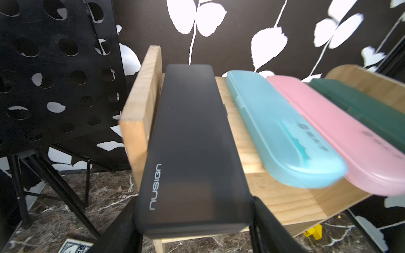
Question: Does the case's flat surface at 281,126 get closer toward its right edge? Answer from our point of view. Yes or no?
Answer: No

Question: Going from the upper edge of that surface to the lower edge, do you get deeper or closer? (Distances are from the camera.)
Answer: Closer

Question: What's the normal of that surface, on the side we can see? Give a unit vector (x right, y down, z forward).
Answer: [0.09, -0.76, -0.64]

